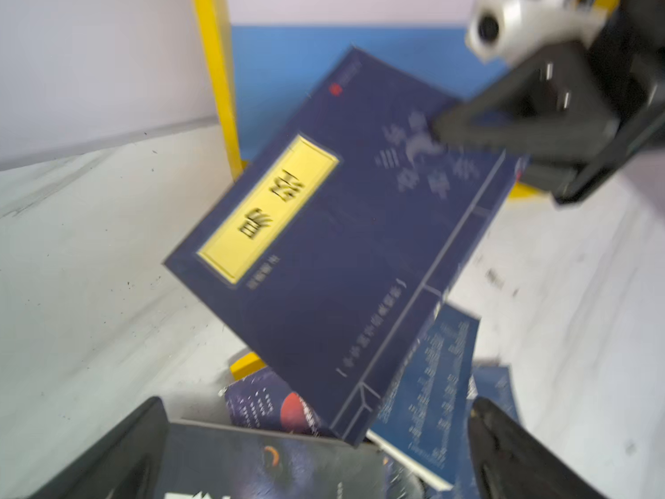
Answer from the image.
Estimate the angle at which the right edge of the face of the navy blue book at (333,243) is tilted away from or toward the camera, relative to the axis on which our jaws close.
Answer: toward by 8°
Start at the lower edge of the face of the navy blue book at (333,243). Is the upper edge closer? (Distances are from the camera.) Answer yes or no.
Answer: no
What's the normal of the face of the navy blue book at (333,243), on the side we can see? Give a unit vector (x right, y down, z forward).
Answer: (-0.09, -0.41, -0.91)
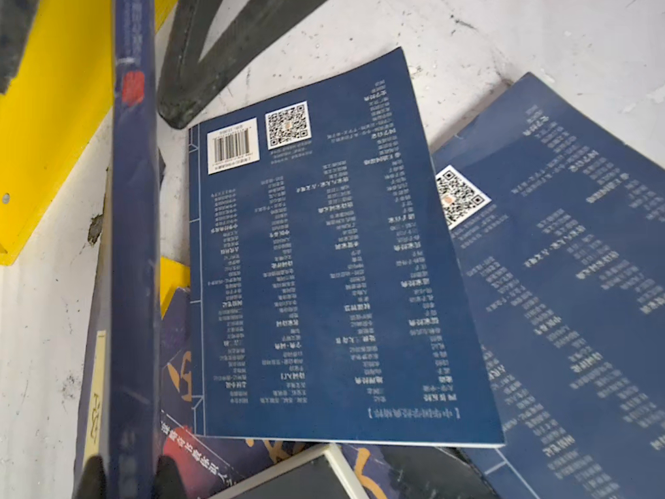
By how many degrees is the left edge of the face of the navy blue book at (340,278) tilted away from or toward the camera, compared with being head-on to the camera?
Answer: away by 9°
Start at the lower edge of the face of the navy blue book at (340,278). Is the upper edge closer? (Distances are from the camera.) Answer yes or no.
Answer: no
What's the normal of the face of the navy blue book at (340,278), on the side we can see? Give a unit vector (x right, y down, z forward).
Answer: (-0.17, -0.34, -0.92)
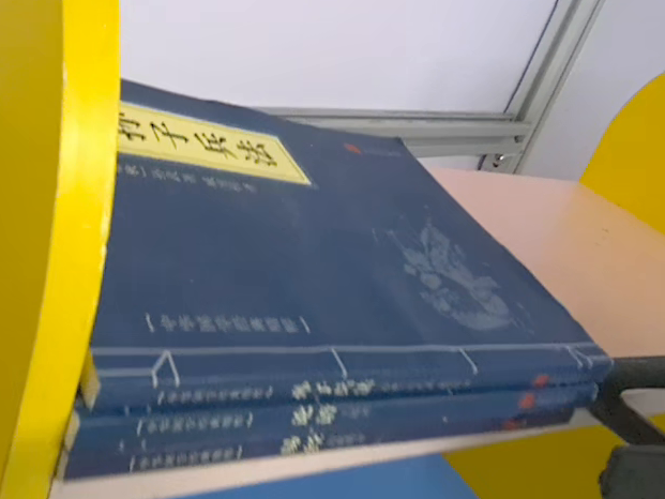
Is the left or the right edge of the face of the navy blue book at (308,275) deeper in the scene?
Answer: right
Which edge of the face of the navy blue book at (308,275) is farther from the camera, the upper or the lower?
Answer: upper
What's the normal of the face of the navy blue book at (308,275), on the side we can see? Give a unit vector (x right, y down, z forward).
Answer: (0.44, -0.77, -0.46)
